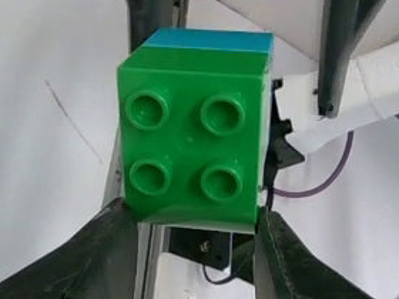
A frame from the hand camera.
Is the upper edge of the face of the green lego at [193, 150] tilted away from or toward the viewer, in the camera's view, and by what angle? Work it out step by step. Normal (right, down, forward): x=-0.18, y=0.44, z=-0.88
Result: 27 deg toward
